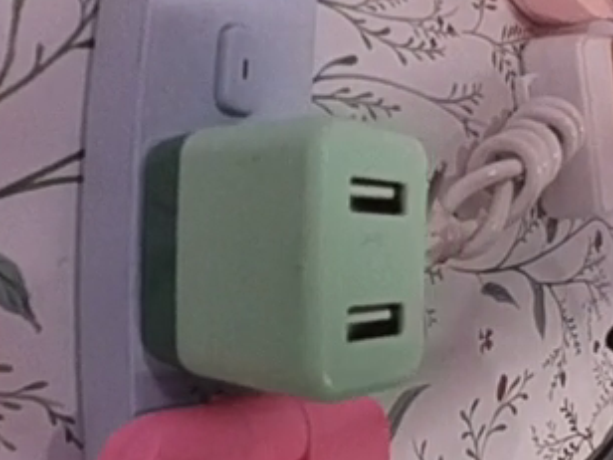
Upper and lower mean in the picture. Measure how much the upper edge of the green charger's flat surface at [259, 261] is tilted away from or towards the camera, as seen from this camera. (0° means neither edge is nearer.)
3° towards
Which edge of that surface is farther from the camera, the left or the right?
left
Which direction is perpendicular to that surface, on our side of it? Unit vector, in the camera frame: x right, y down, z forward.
x=-0.69, y=0.00, z=-0.73
